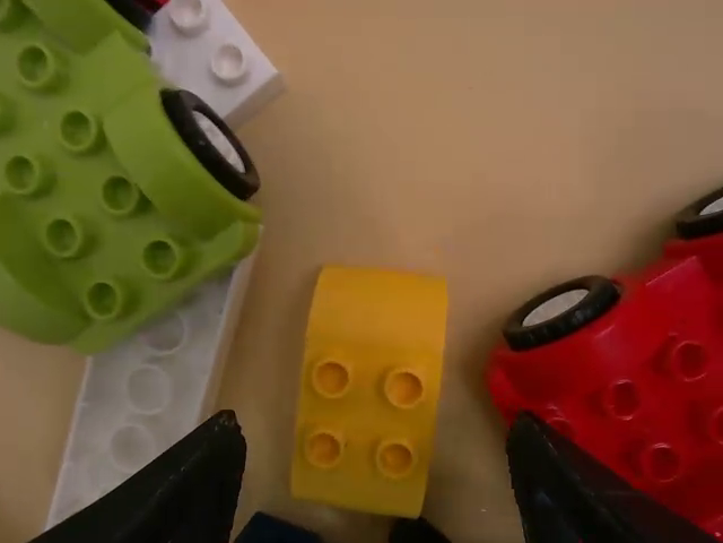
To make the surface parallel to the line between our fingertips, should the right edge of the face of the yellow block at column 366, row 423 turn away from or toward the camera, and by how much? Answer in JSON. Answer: {"turn": "away", "degrees": 6}
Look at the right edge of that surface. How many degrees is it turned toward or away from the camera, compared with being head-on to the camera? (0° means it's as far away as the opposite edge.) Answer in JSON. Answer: {"direction": "toward", "degrees": 7}
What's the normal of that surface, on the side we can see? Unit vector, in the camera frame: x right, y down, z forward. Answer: (-0.12, 0.03, -0.99)
